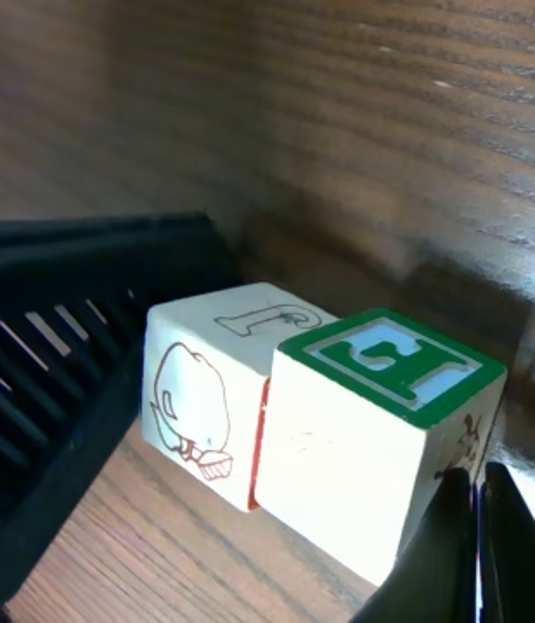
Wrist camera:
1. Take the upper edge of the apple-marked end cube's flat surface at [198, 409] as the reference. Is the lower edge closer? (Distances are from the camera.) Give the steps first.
Normal (right, down, forward): (-0.73, 0.20, -0.65)
Result: No.
